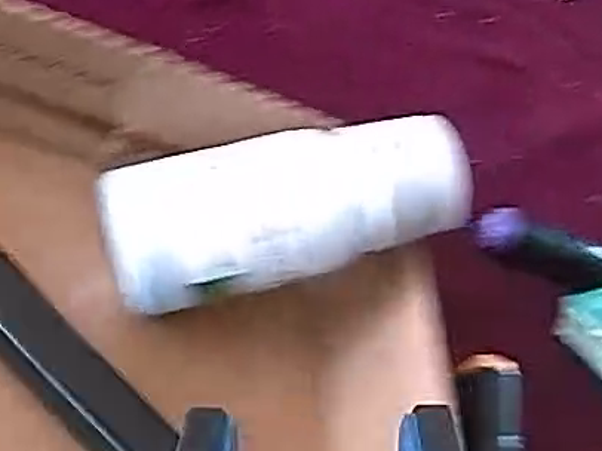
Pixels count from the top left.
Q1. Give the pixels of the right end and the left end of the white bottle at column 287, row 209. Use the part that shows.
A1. column 467, row 161 and column 107, row 256

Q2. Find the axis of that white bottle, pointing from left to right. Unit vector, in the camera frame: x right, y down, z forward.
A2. x=0.94, y=-0.25, z=0.23

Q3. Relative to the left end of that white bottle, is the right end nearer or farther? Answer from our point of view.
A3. Farther.

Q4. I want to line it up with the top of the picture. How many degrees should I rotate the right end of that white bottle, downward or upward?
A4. Turn it downward by 15 deg.

